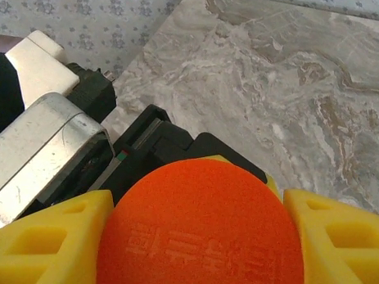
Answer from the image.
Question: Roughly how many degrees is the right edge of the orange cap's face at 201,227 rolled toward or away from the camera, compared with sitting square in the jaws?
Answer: 0 degrees

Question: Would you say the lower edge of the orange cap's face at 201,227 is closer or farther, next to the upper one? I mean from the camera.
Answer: closer

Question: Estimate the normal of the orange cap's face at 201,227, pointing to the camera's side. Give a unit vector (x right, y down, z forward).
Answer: (-0.02, -0.43, -0.90)

